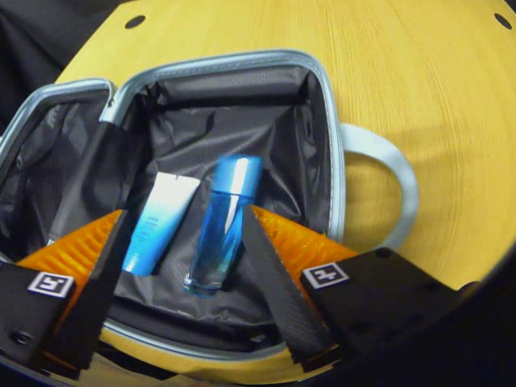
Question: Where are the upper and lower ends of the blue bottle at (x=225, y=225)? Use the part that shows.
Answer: (x=247, y=155) and (x=197, y=293)

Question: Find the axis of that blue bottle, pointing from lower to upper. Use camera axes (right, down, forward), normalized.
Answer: [0.24, -0.97, -0.03]

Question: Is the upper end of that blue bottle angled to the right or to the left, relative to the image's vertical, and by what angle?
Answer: 20° to the right.

